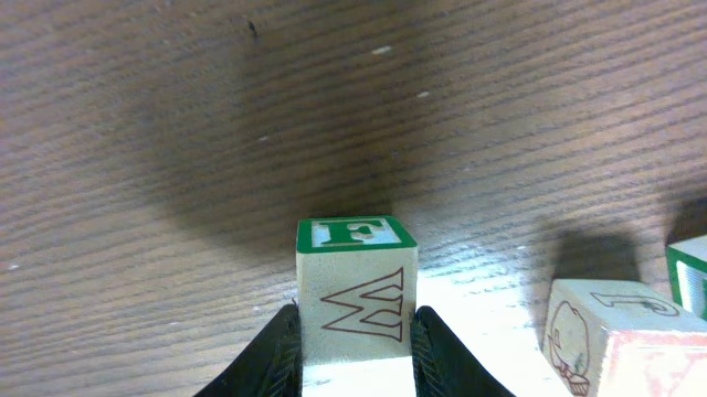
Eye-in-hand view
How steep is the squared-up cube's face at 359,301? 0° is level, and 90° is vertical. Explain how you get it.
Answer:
Normal (right, down, forward): [0.12, 0.10, -0.99]
Up: [-0.05, 0.21, -0.98]
Result: 12°
